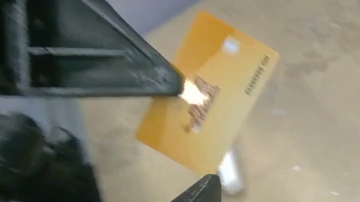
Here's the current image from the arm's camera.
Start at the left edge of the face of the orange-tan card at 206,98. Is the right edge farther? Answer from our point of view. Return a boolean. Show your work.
Normal (right, down, forward): x=-0.27, y=-0.05, z=-0.96
Result: false
